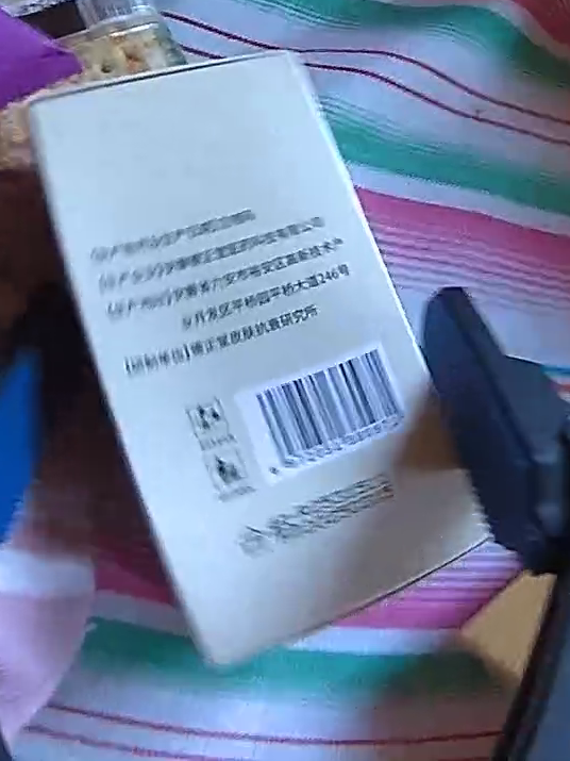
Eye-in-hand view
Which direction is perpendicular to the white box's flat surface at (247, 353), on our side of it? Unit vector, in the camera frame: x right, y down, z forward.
x=0.26, y=-0.09, z=-0.96

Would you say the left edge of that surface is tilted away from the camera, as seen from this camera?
No

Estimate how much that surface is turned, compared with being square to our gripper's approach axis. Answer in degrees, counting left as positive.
-15

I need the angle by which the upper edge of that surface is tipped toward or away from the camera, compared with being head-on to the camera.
7 degrees away

